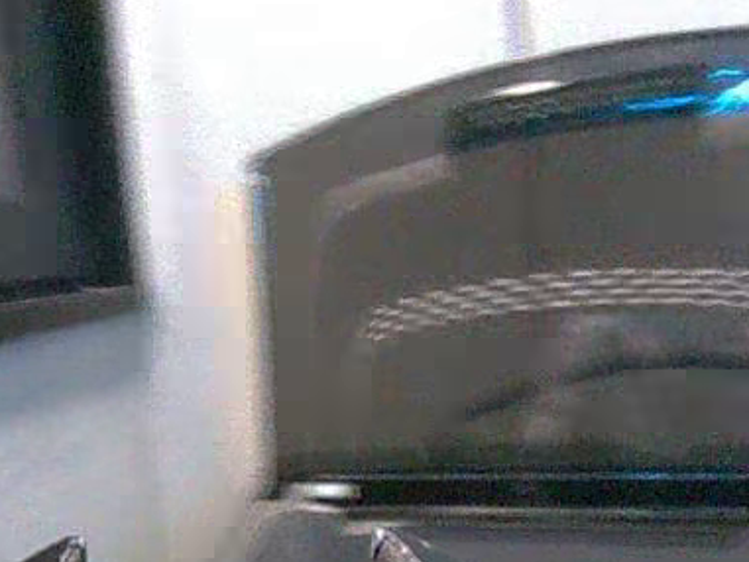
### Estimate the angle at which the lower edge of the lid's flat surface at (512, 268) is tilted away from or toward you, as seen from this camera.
Away by 3°

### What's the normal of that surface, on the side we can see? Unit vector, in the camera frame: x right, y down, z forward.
(-0.10, 0.06, -0.99)

